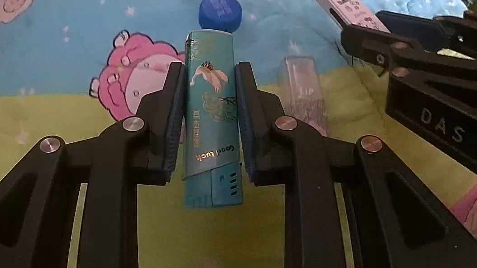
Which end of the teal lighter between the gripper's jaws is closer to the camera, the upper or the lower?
lower
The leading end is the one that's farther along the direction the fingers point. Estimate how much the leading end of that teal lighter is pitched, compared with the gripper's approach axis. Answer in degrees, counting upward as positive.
32
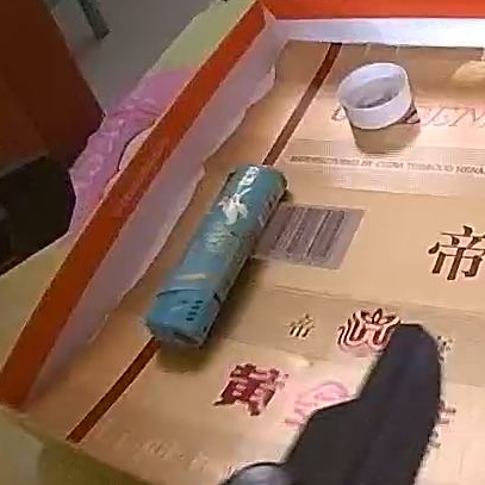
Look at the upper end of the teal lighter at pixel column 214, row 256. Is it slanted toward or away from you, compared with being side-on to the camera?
away
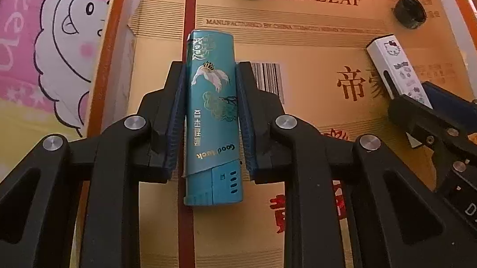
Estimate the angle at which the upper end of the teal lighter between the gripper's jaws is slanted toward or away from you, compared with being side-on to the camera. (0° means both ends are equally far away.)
7 degrees away
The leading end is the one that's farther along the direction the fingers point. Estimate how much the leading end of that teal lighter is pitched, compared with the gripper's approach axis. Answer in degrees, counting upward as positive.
43
